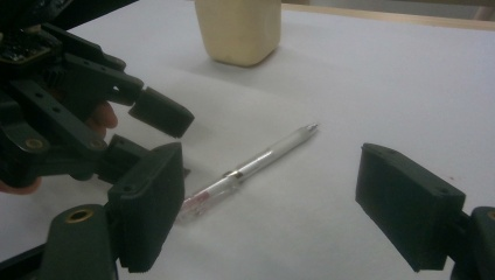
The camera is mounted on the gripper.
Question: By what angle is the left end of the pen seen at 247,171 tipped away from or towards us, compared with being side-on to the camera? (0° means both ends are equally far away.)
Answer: towards by 21 degrees

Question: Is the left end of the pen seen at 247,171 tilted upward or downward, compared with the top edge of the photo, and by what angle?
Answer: down by 34 degrees

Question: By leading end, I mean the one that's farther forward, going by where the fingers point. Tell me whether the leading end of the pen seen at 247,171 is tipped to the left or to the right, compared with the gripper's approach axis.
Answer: right

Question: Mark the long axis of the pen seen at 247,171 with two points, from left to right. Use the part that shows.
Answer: 175,219 and 317,125

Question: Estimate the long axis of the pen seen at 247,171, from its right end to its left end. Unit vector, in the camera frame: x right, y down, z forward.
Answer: x=-0.79, y=0.48, z=-0.38

